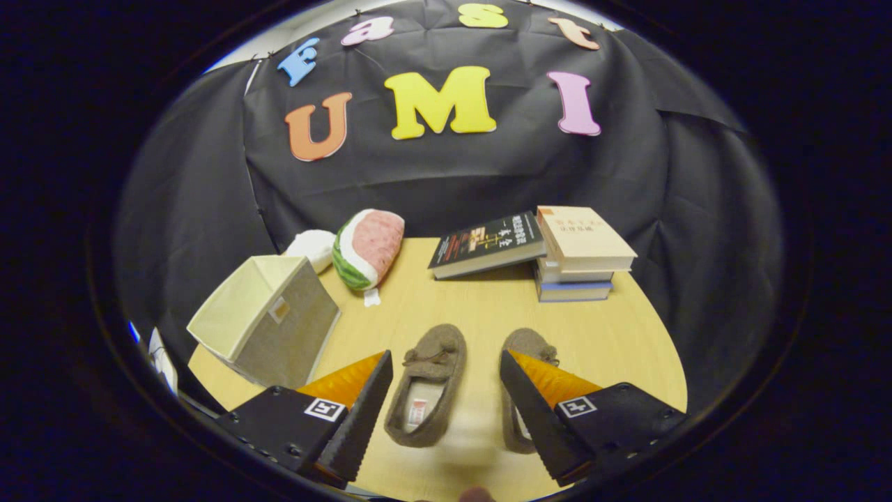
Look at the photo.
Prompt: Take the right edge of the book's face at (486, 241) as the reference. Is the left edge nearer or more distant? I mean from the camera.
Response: more distant

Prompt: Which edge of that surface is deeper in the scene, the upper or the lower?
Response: upper

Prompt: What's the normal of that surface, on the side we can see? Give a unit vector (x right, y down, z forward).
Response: x=-0.44, y=-0.78, z=-0.44

